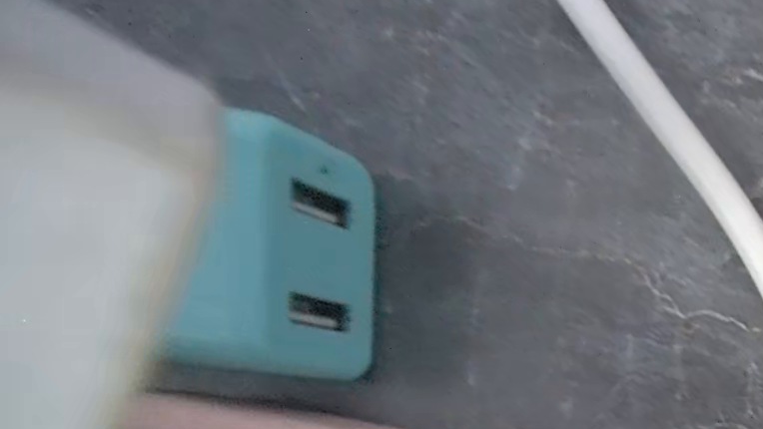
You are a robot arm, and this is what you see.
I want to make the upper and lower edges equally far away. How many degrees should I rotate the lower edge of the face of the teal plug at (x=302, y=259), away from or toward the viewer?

Turn it 1° toward the viewer.

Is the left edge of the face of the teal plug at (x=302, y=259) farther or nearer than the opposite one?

Nearer.

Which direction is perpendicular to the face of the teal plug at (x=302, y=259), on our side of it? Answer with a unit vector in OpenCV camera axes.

[0.79, 0.00, -0.61]

